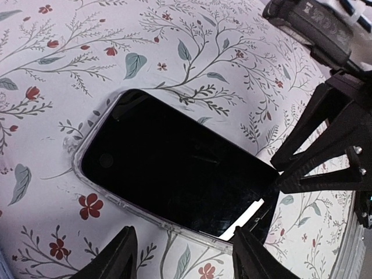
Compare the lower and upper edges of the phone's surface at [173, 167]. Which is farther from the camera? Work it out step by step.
Normal (right, down, forward): [0.36, -0.28, -0.89]
Result: Upper
